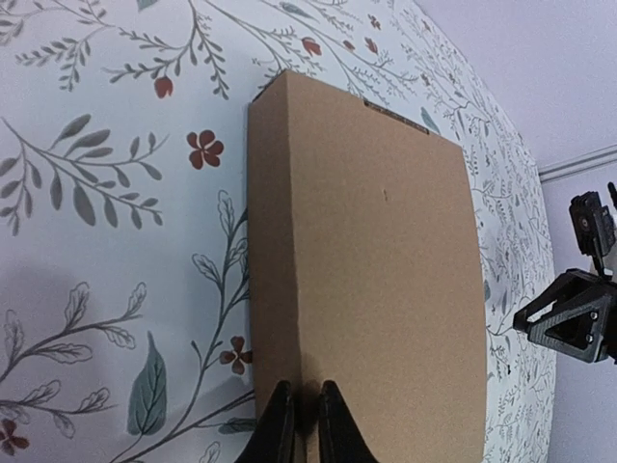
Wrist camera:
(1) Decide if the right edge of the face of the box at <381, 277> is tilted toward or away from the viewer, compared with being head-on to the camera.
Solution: Away.
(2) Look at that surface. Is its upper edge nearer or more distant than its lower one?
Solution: More distant.
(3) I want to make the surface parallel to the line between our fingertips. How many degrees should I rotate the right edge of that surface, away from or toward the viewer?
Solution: Turn it 34 degrees toward the viewer.
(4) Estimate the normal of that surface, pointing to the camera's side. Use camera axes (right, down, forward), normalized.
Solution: x=0.56, y=-0.20, z=-0.80
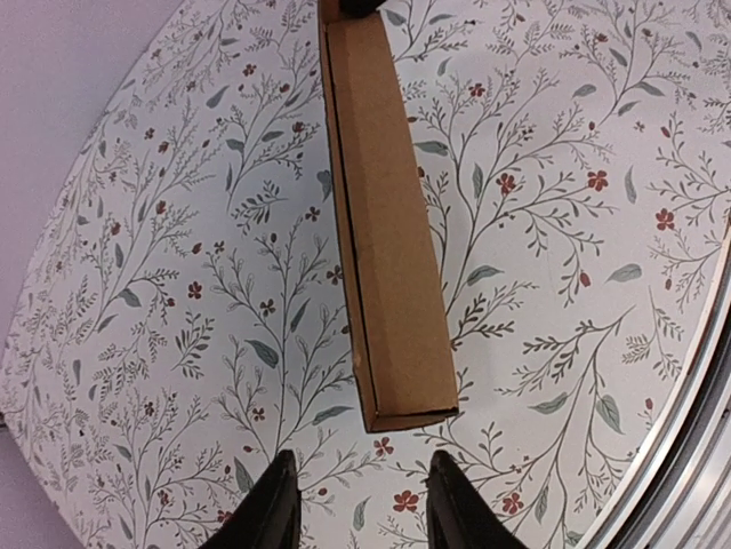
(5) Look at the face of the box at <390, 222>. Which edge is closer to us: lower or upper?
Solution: Lower.
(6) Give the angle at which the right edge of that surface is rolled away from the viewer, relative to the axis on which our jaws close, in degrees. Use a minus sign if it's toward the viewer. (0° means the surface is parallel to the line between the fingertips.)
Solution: -4
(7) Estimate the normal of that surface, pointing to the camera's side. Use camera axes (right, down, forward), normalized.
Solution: x=-0.07, y=-0.22, z=-0.97
